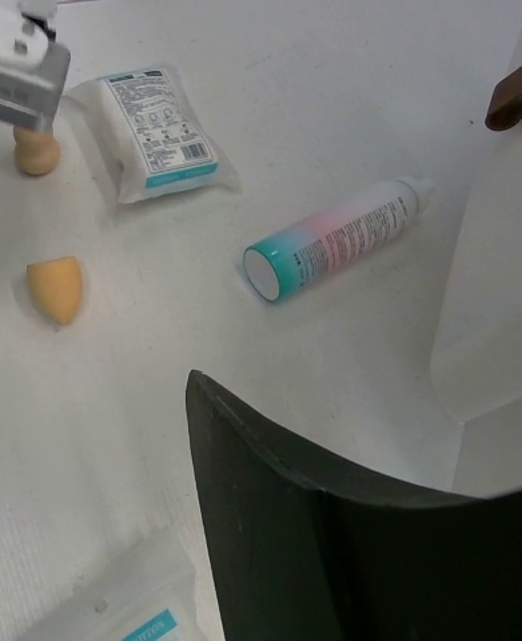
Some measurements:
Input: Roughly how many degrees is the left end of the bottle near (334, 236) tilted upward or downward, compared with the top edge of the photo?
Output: Down by 29 degrees
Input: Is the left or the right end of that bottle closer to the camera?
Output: Left
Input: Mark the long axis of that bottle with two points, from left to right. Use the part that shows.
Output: (250, 282) and (432, 183)
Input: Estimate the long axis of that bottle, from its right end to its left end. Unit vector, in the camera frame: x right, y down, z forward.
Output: x=-0.79, y=0.46, z=-0.40
